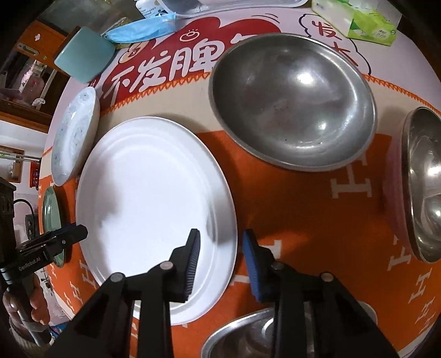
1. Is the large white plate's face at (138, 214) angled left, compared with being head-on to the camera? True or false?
true
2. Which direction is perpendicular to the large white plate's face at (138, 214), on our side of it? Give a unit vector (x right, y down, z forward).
(-0.25, -0.09, -0.96)
